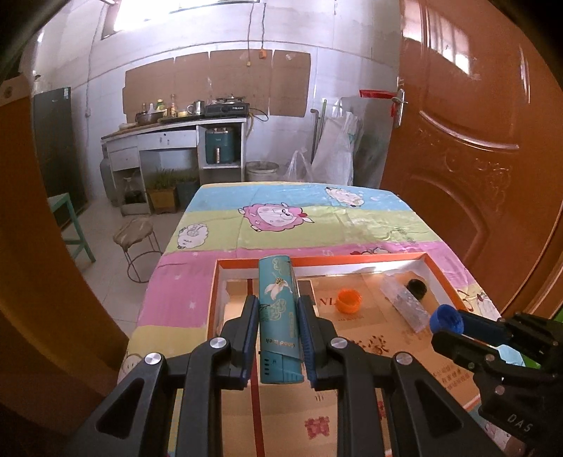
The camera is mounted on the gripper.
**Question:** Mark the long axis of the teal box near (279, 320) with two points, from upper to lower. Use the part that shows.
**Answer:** (276, 255) and (281, 384)

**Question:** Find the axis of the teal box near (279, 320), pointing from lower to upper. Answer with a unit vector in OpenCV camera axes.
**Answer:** (-0.04, -0.75, 0.66)

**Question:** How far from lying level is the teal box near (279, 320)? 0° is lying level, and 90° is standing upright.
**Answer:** 18°.

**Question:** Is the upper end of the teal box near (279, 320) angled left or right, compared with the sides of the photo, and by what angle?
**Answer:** 2° left.

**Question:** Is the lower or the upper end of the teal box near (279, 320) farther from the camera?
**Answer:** The upper end.

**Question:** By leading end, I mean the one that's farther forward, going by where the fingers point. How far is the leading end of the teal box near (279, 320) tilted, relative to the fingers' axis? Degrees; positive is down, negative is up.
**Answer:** -38

